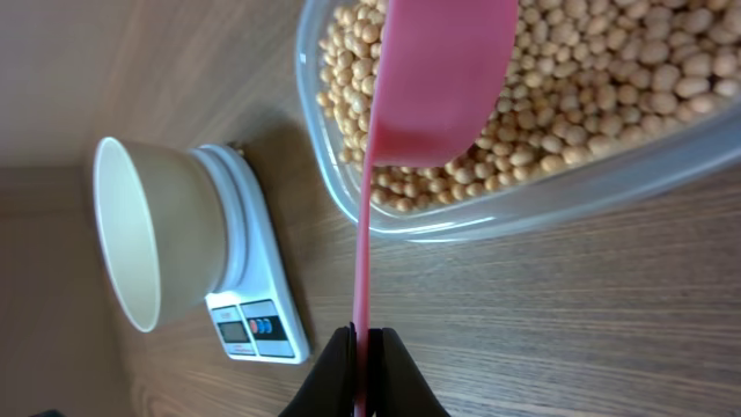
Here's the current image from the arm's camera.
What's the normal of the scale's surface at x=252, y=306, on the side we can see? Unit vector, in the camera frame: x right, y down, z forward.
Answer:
[-0.64, 0.25, -0.73]
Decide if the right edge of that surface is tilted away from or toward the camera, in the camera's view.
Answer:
toward
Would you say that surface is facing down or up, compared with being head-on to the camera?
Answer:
down
